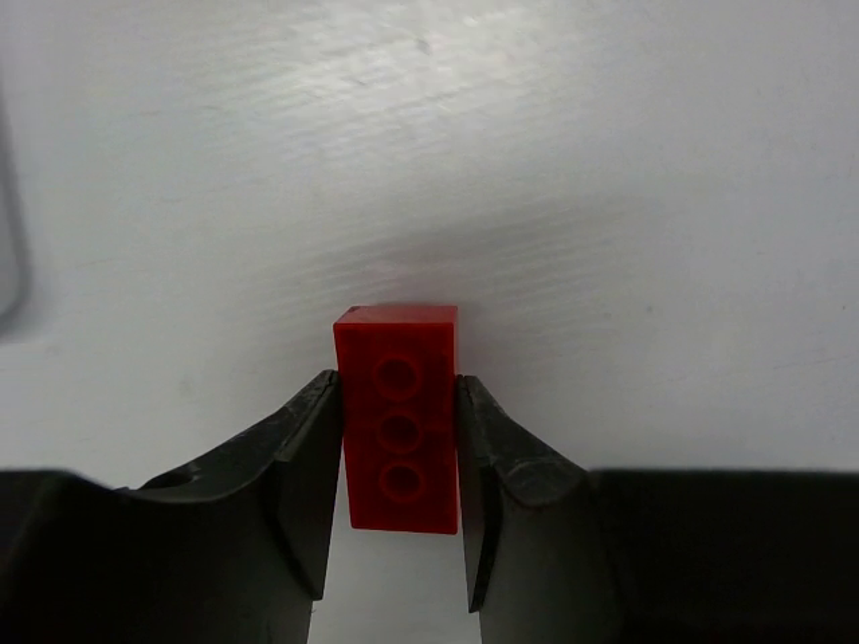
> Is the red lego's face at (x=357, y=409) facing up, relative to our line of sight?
no
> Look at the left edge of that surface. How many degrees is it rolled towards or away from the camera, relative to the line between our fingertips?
5 degrees away
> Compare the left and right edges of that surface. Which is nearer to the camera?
right
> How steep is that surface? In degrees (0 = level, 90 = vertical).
3 degrees
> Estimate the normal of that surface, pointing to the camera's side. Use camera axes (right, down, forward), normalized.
[-0.07, 0.27, -0.96]
